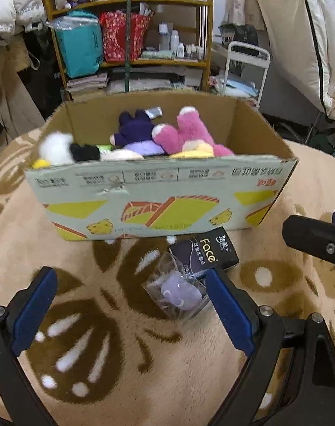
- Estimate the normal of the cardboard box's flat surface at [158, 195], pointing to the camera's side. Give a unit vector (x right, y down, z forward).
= x=0.14, y=0.81, z=-0.57
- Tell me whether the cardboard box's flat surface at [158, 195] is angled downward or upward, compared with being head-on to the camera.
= down
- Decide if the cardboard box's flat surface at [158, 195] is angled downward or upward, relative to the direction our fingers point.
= down
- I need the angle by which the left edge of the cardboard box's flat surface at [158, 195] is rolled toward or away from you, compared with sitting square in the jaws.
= toward by 2 degrees
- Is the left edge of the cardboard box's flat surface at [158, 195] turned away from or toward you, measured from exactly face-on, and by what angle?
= toward by 11 degrees
